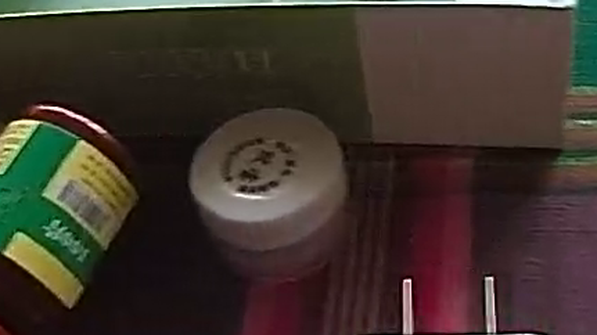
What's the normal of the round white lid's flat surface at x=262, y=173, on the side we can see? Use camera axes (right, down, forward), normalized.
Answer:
x=-0.18, y=-0.64, z=-0.75
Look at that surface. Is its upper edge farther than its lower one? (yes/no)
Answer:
yes
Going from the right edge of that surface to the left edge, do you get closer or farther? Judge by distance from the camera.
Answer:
farther
